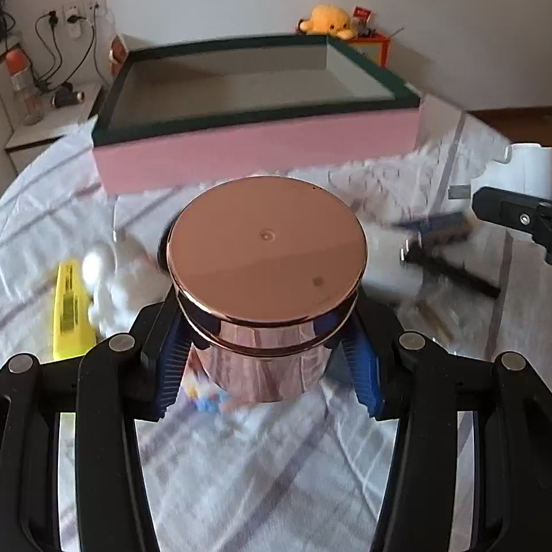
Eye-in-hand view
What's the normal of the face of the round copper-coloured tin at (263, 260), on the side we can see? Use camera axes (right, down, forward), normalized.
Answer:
[0.02, -0.53, -0.85]
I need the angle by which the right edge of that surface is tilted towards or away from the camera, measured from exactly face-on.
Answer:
0 degrees
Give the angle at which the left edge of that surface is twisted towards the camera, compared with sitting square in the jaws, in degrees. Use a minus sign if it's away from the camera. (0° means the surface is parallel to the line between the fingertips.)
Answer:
-1
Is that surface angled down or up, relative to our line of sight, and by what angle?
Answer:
34 degrees up
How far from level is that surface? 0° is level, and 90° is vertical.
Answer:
5 degrees
